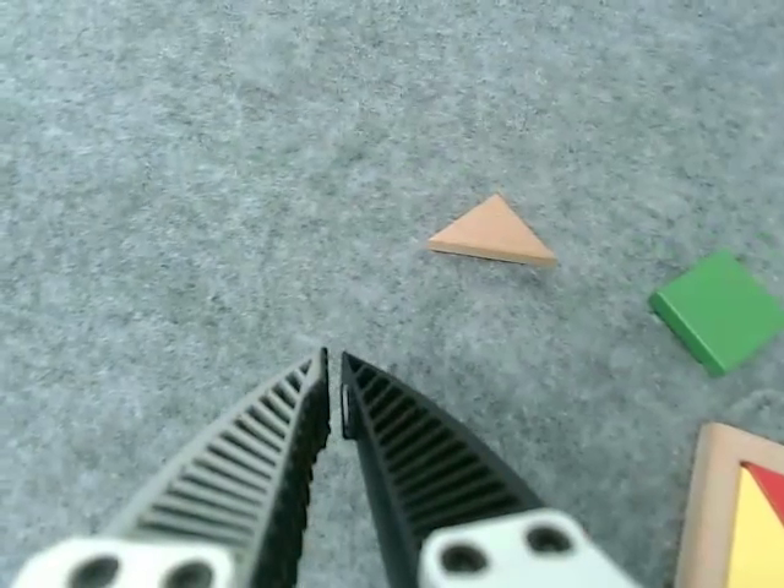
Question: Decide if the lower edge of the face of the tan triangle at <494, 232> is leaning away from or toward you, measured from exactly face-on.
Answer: toward

